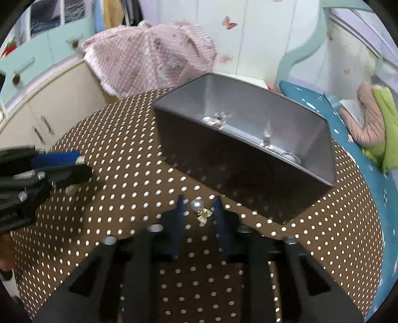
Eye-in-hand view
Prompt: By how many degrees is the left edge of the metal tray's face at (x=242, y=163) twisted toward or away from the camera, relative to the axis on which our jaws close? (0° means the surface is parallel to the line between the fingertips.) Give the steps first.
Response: Normal (right, down, forward): (-0.54, 0.64, -0.54)
Line between the fingertips: (1.00, 0.00, 0.00)
Result: 33° away from the camera.

